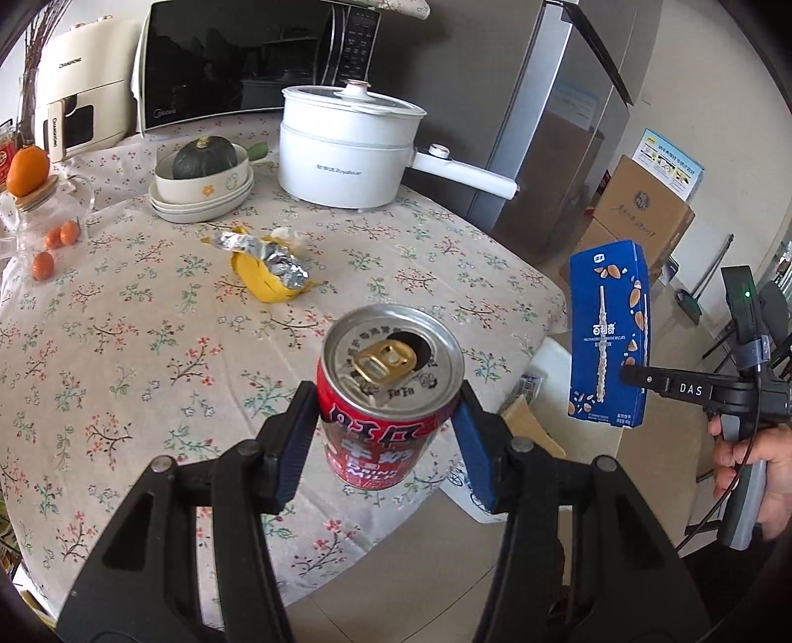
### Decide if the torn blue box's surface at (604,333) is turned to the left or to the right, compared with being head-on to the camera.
Left.

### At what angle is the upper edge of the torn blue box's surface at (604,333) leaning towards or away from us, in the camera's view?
Away by 2°.

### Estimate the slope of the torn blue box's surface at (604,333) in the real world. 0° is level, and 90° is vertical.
82°.

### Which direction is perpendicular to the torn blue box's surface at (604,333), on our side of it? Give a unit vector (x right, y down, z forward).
(-0.90, -0.07, -0.43)

